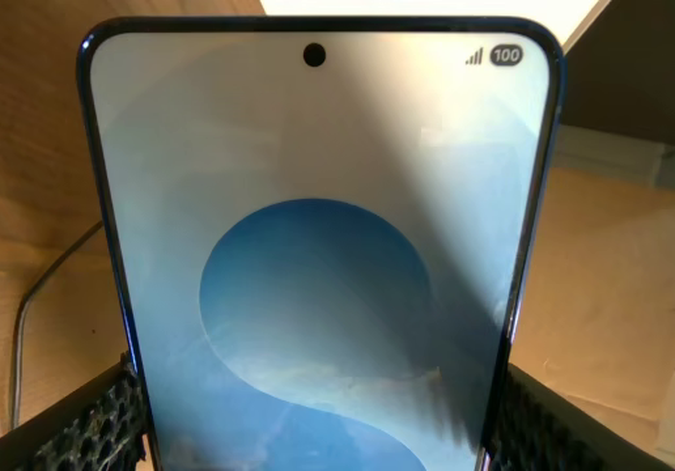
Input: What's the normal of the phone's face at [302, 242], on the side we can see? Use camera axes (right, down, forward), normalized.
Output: (0.01, 0.35, -0.94)
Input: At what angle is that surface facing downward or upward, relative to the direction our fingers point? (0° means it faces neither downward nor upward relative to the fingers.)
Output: 6° upward
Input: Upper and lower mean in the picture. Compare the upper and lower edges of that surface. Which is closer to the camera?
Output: the upper edge
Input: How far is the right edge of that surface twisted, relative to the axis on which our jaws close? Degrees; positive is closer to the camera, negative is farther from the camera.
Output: 2
